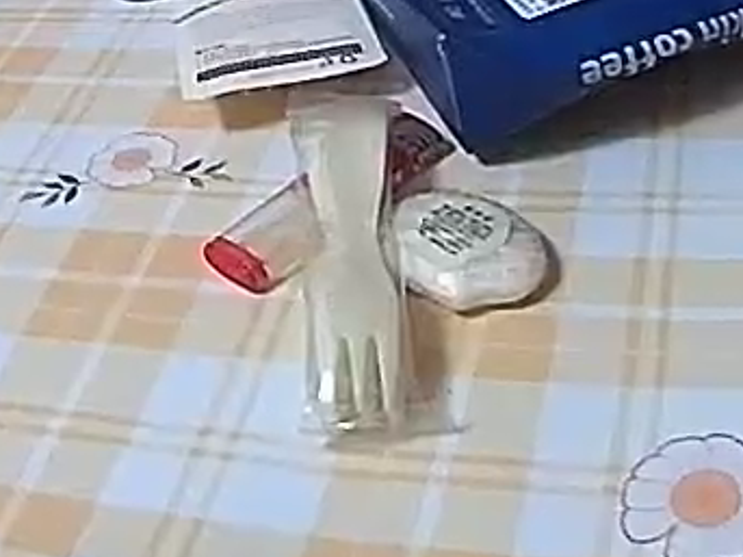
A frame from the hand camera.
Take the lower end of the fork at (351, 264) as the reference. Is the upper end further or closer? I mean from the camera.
Further
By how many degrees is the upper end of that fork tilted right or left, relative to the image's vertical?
Left by 4°
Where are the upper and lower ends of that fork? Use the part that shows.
(340, 96) and (363, 431)
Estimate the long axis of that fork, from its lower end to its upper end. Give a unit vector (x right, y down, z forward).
(-0.06, -0.78, 0.62)
